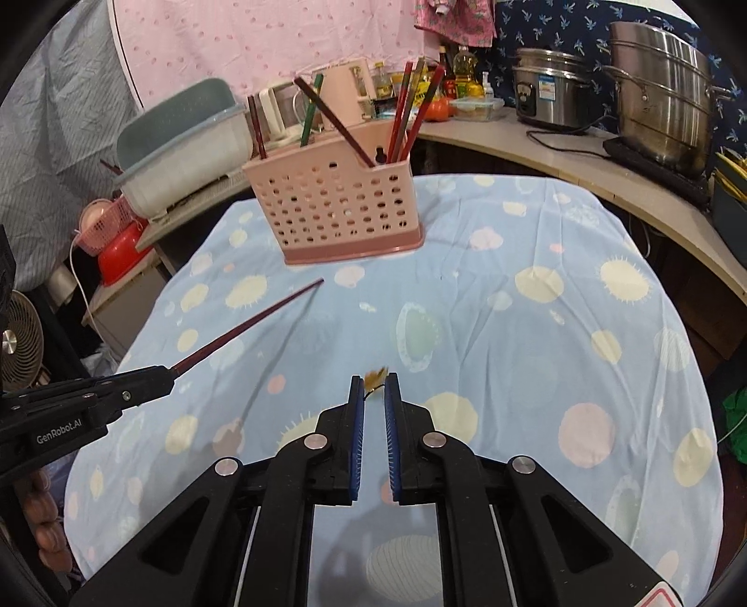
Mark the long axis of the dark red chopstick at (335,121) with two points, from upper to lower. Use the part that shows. (296,77) and (373,167)
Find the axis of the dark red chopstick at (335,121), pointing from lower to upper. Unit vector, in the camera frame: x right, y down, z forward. [-0.49, -0.35, -0.80]
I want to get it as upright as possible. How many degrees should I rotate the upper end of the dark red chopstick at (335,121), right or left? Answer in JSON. {"turn": "right", "degrees": 21}
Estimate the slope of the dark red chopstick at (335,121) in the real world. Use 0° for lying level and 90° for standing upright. 64°.
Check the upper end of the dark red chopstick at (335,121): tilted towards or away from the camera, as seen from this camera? Towards.
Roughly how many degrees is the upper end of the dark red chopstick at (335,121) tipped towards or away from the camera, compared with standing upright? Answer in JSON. {"direction": "towards", "degrees": 17}
